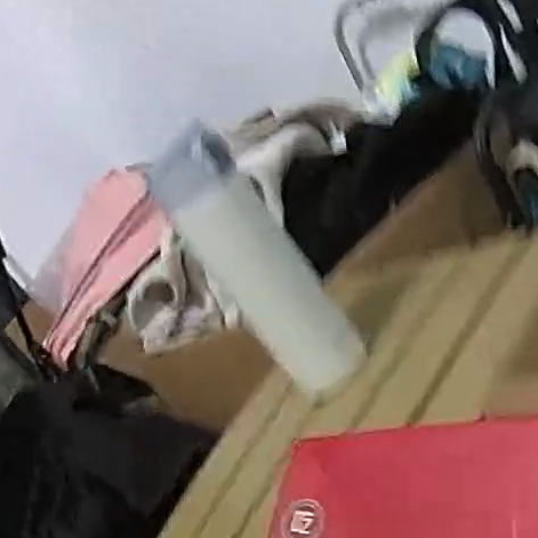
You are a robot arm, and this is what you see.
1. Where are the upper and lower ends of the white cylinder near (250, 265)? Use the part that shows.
(164, 145) and (341, 383)
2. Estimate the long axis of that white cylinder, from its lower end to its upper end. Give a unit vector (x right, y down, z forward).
[-0.58, -0.76, -0.28]
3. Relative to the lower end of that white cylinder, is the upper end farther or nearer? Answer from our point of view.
Nearer
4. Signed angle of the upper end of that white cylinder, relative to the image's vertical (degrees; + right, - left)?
-37
